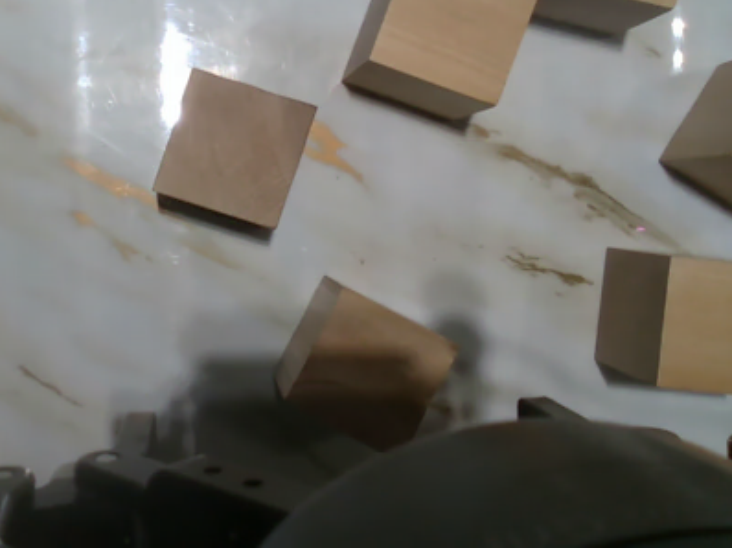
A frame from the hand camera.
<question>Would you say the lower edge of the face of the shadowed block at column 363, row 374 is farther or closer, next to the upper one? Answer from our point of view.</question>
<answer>Farther</answer>
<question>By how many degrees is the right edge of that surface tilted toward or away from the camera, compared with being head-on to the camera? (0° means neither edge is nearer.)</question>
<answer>12° away</answer>
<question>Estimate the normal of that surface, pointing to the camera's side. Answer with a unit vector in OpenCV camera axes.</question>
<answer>x=0.21, y=0.08, z=-0.98</answer>
